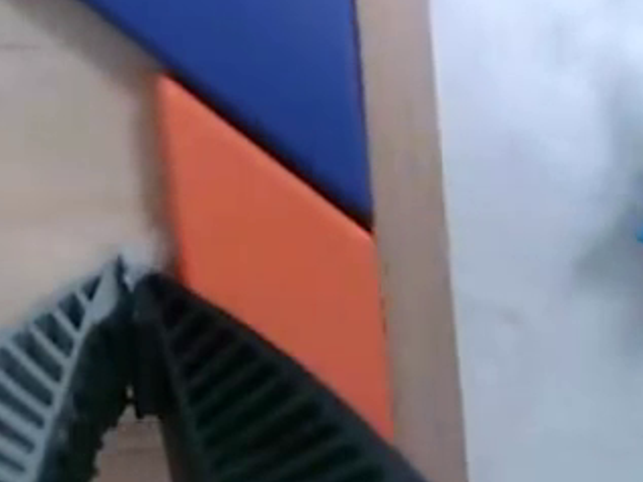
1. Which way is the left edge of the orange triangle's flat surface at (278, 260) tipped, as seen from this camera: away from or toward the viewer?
Toward.
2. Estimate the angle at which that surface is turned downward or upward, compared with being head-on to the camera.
Down by 18 degrees.
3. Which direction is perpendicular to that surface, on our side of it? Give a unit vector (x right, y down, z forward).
x=0.18, y=0.29, z=-0.94
